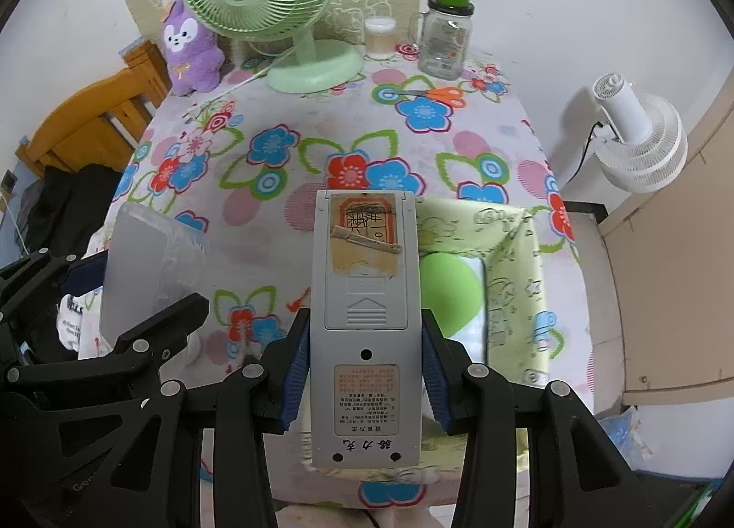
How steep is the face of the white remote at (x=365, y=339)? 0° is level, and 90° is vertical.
6°
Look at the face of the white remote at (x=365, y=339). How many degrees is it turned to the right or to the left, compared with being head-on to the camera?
1° right
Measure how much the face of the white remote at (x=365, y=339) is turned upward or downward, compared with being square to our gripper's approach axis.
33° up
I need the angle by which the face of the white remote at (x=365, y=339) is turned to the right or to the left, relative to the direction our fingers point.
1° right
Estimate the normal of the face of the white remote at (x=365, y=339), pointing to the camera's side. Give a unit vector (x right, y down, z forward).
(0.02, -0.25, -0.97)
